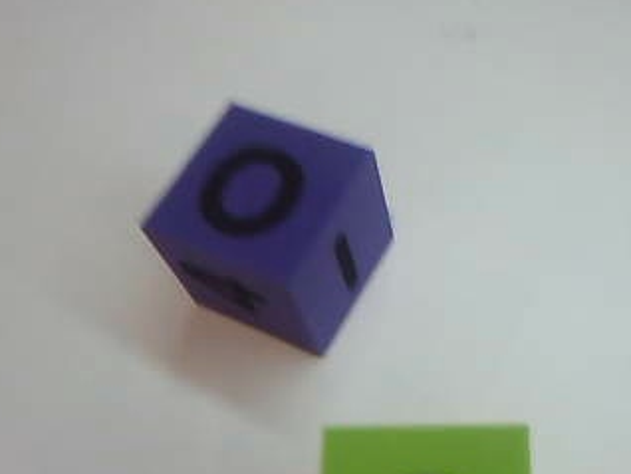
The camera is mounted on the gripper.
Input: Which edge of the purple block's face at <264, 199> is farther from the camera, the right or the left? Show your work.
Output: Normal (right, down, forward): [-0.20, -0.52, -0.83]
Result: Left.
